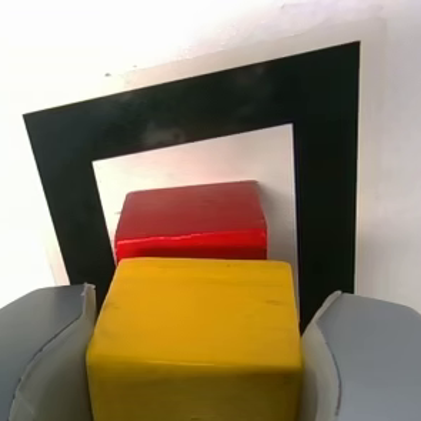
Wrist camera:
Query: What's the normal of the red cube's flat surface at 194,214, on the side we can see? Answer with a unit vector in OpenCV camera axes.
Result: [-0.07, -0.93, -0.37]
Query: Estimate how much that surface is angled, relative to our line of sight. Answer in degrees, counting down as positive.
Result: -68
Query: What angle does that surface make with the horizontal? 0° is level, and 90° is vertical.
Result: 89 deg
